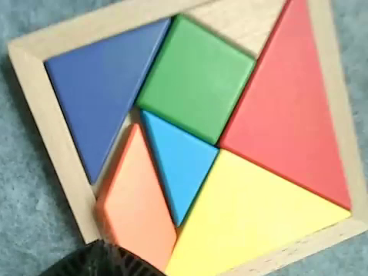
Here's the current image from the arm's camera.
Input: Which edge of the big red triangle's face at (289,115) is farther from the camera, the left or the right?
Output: Right.
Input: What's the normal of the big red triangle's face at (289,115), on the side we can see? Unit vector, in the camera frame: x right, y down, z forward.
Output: (0.32, 0.03, -0.95)
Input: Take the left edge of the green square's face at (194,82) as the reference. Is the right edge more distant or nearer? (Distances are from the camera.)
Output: More distant.
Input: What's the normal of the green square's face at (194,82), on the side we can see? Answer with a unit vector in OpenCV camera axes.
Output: (0.31, 0.02, -0.95)
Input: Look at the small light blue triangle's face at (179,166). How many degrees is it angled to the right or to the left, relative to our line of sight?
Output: 17° right.
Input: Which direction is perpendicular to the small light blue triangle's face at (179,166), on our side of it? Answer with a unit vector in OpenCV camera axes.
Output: (0.30, 0.01, -0.95)
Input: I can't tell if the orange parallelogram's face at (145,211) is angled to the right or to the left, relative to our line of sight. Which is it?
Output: Right.
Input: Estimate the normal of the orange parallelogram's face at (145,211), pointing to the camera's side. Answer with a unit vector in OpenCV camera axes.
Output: (0.39, 0.00, -0.92)
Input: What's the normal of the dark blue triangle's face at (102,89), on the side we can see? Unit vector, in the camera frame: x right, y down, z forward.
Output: (0.30, 0.02, -0.95)
